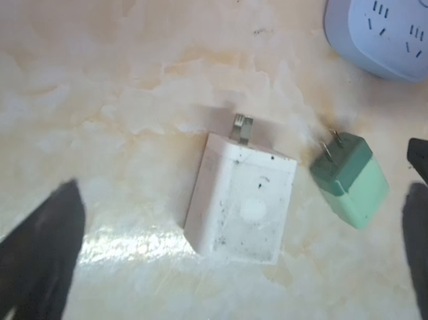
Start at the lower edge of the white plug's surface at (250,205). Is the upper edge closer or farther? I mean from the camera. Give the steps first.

Normal (right, down, forward): [0.38, 0.24, -0.89]
Result: closer

